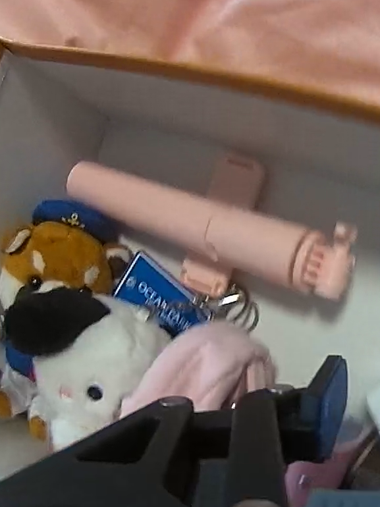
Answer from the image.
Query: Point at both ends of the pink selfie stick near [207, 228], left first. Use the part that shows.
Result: [68, 175] and [349, 278]
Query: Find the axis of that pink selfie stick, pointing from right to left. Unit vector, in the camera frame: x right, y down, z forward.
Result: x=-0.78, y=-0.30, z=0.55
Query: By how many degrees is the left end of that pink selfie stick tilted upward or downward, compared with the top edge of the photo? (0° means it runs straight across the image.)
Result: upward by 20°
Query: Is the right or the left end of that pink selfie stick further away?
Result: the left end
